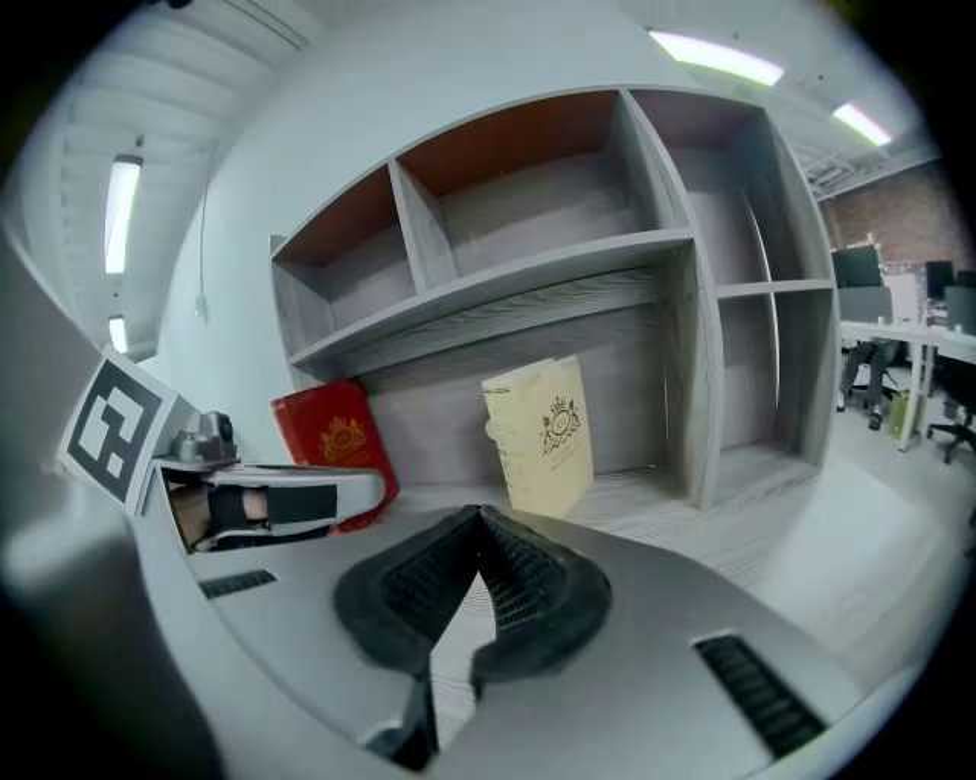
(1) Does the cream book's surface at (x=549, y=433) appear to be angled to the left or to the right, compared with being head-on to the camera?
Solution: to the right
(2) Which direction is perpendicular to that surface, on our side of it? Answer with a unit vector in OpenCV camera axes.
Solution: x=0.62, y=0.01, z=-0.78
